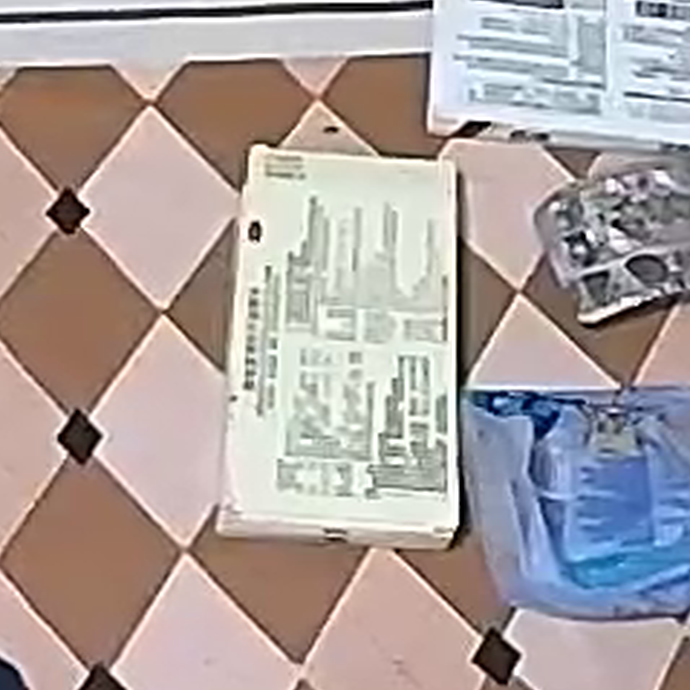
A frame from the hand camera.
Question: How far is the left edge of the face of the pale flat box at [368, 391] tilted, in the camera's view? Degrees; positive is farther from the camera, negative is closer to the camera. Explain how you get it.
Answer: Normal (right, down, forward): x=-0.06, y=-0.36, z=-0.93
Result: 3

